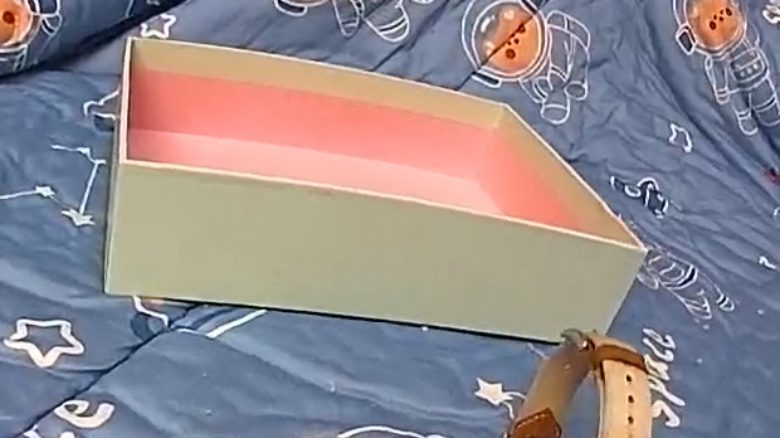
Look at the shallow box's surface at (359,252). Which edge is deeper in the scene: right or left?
the right edge
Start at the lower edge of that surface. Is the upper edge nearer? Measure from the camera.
yes
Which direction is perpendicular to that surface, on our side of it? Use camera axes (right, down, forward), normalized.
(0.26, 0.46, -0.85)
